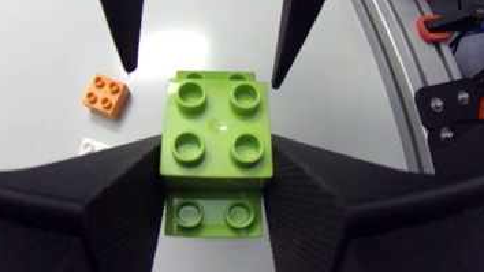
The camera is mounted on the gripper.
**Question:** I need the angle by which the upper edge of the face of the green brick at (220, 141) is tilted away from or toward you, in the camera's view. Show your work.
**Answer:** Normal (right, down, forward): x=0.08, y=-0.33, z=-0.94
Result: 19° away

